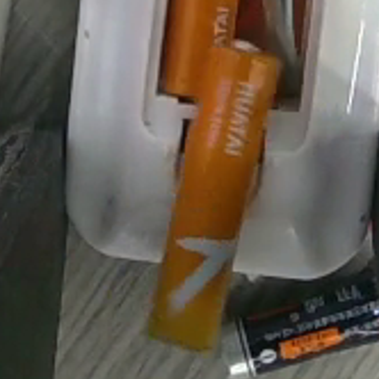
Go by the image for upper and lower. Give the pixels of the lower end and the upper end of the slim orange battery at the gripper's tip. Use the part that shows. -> column 181, row 347 and column 245, row 42
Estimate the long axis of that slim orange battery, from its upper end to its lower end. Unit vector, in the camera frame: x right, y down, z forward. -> x=-0.19, y=0.93, z=0.31
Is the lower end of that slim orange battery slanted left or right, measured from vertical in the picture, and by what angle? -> left by 12 degrees
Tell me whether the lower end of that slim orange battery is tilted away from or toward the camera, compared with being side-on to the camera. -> away
